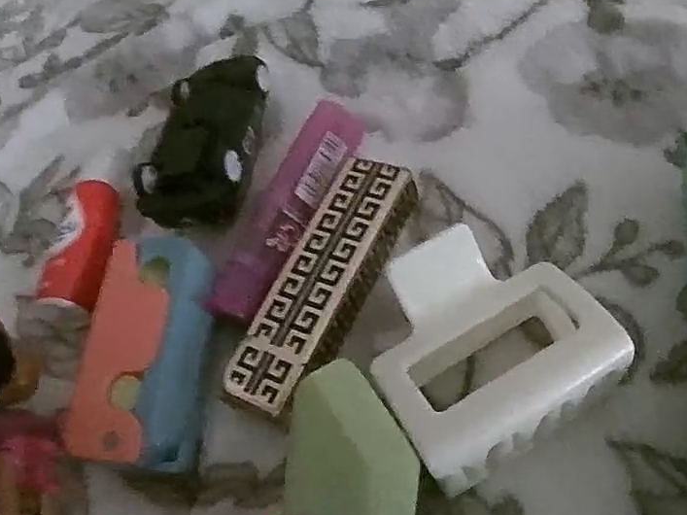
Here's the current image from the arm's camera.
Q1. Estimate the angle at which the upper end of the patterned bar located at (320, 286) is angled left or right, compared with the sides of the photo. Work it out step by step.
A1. Ends: upper (394, 163); lower (247, 411)
Result: right by 31°

